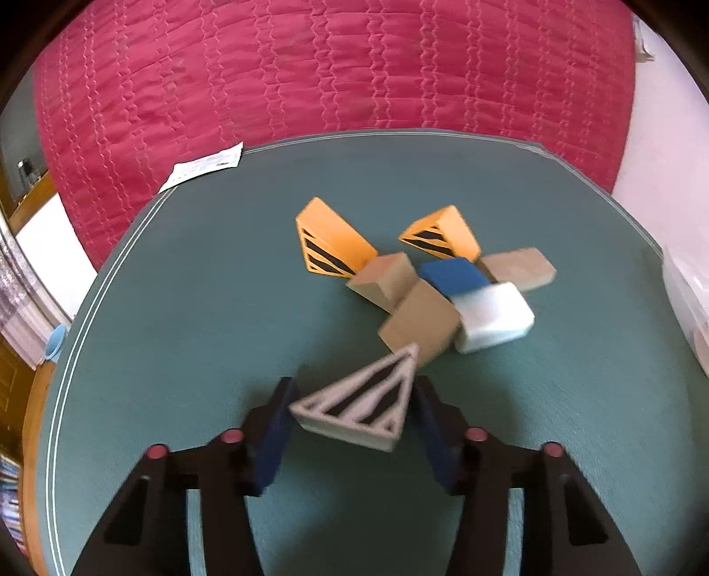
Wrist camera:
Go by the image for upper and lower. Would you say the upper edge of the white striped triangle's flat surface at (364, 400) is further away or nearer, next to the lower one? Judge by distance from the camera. Further away.
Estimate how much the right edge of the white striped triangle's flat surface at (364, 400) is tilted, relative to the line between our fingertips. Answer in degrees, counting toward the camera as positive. 4
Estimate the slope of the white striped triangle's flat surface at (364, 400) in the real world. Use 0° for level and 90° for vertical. 8 deg.
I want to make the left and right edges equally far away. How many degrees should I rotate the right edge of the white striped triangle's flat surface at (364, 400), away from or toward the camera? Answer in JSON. {"turn": "away", "degrees": 2}
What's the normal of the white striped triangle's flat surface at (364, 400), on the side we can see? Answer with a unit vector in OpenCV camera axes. [-0.05, -0.78, -0.63]
